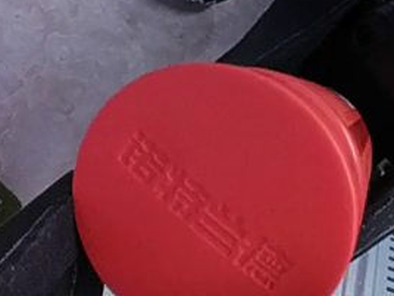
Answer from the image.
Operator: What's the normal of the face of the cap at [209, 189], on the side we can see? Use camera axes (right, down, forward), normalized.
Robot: [-0.37, 0.10, -0.92]
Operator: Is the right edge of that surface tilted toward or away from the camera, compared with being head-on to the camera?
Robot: toward the camera
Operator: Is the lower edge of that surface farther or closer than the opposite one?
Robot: farther
